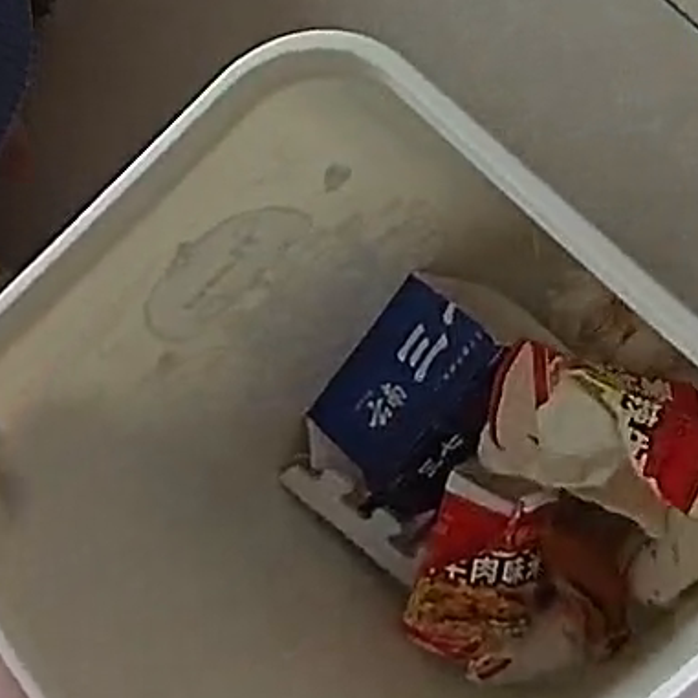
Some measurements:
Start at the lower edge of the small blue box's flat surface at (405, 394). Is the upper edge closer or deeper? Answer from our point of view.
closer
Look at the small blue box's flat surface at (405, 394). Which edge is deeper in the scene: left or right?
the left edge
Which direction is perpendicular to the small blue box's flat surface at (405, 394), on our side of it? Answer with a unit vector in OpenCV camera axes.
x=-0.62, y=0.19, z=-0.76
